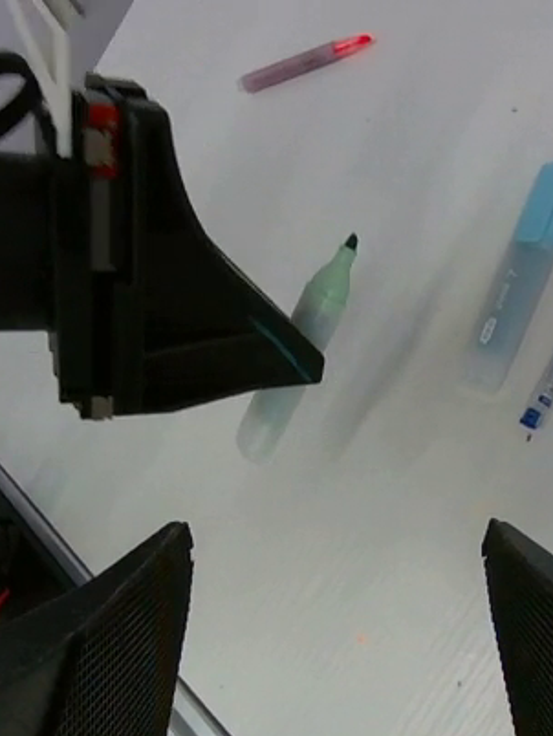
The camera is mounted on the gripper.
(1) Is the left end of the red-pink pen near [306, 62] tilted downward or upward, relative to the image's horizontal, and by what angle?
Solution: downward by 20°
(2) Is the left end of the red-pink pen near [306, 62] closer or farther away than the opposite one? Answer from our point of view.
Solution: farther away
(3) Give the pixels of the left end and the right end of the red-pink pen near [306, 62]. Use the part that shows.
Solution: [240, 86] and [373, 37]
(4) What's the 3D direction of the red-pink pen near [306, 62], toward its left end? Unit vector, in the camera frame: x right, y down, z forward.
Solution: [-0.81, 0.09, 0.58]
